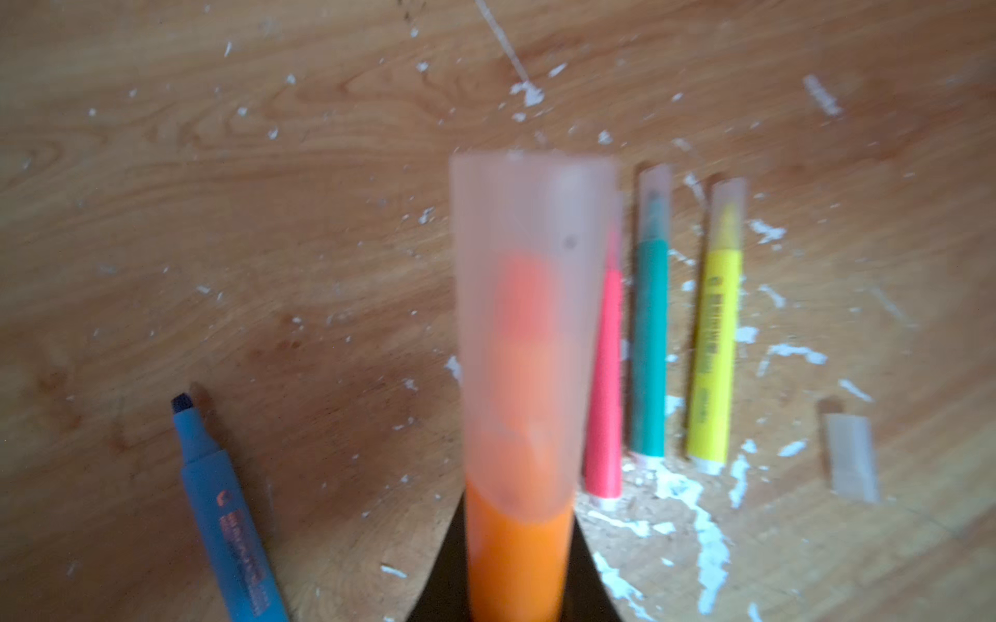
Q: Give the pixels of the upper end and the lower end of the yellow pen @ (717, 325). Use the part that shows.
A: (729, 179) and (705, 473)
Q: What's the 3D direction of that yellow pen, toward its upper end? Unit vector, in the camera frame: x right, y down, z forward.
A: x=0.20, y=-0.97, z=0.14
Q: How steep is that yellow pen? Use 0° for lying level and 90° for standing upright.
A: 1 degree
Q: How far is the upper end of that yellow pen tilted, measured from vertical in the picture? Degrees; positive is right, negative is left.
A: 5
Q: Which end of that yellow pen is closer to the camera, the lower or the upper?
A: lower
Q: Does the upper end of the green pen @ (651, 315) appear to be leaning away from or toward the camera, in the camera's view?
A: away
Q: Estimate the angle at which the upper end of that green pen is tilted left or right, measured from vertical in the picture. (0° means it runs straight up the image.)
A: 1 degree right
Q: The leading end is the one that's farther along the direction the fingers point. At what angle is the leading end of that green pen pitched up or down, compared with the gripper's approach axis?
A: 54 degrees up
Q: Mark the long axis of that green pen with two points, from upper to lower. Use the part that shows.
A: (654, 165) and (647, 467)
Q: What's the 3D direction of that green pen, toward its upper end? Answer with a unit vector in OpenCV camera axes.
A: x=0.10, y=-0.99, z=0.13
